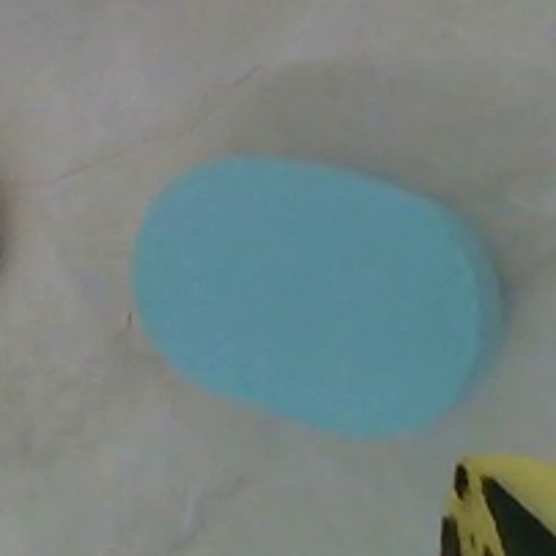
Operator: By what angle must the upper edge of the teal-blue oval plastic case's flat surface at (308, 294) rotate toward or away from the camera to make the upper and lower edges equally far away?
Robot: turn it 2° away from the camera
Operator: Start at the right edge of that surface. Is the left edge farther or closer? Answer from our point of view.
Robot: farther
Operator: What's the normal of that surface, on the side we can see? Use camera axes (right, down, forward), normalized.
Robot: [-0.37, 0.02, -0.93]
